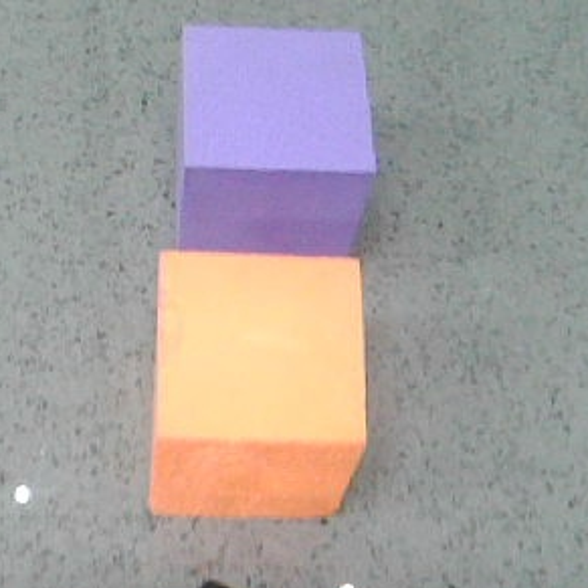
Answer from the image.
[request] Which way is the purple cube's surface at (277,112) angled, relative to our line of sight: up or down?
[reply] up
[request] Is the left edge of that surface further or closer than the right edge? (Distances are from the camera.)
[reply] closer
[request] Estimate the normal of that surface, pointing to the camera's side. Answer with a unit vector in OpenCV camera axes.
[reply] [0.13, -0.56, -0.82]
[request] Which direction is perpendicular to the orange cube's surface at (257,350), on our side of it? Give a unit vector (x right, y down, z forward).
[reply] [0.13, -0.55, -0.82]
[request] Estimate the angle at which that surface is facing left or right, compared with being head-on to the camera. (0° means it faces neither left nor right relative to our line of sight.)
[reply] 7° right
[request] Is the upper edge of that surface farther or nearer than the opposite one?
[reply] farther
